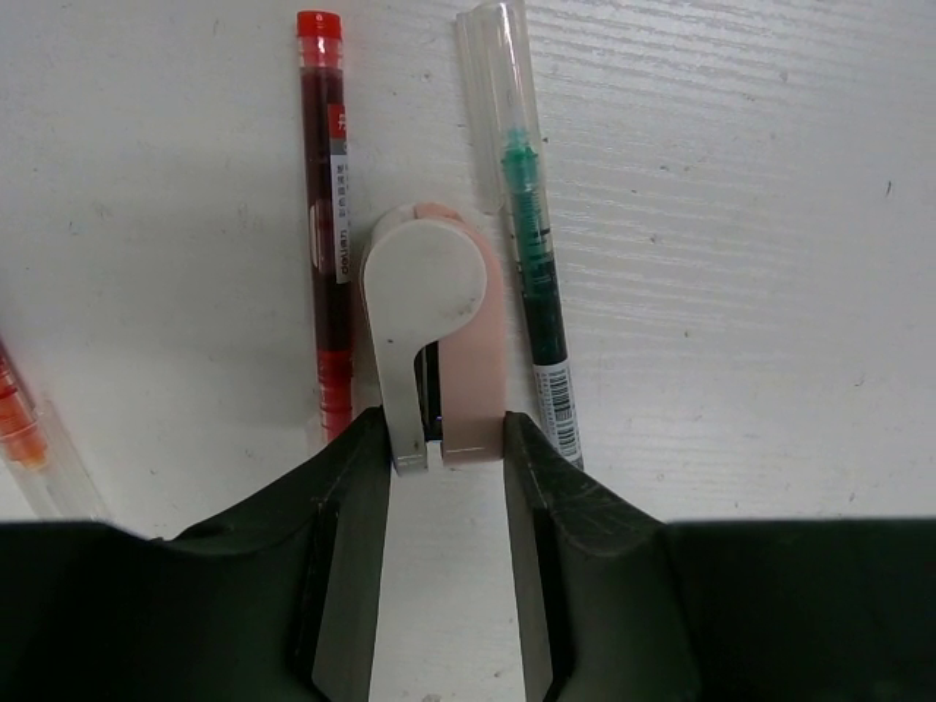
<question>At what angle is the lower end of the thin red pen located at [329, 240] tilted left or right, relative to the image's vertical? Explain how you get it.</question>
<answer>Ends: lower [339, 440]; upper [319, 11]
Result: right by 3°</answer>
